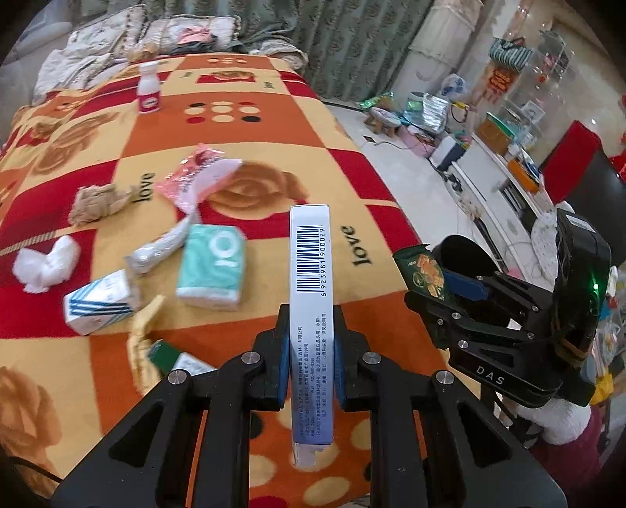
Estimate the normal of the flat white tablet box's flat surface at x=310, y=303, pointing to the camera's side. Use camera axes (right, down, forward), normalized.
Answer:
x=0.00, y=-0.30, z=-0.95
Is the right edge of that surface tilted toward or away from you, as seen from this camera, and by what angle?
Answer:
1 degree toward
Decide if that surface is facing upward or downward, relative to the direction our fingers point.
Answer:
up
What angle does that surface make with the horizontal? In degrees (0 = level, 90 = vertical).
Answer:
23 degrees
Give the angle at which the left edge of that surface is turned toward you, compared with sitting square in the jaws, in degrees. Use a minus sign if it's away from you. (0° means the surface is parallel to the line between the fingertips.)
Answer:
-2
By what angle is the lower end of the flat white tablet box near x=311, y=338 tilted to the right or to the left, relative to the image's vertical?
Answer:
1 degree right
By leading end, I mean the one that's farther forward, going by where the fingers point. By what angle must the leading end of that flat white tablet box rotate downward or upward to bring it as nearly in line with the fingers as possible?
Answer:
turn it 58 degrees down
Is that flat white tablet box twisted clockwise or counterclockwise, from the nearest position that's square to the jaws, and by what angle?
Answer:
1 degree CCW
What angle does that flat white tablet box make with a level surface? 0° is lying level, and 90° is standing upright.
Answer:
16 degrees
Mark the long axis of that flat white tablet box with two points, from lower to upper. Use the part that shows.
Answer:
x=314, y=468 and x=309, y=204
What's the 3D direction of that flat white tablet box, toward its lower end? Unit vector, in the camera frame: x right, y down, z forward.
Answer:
x=0.02, y=0.96, z=-0.29
